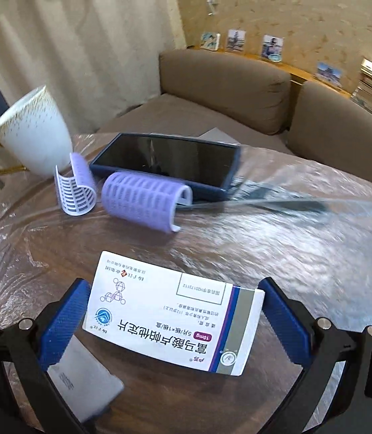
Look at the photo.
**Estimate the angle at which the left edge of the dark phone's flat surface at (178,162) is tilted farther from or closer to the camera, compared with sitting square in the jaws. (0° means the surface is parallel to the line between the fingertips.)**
Farther by 10°.

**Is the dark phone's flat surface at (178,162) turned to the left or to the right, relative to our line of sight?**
Left.

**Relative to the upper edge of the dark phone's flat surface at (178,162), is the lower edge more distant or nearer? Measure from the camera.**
Nearer.

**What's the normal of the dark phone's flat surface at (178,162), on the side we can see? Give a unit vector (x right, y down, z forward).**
[-0.12, -0.55, -0.83]

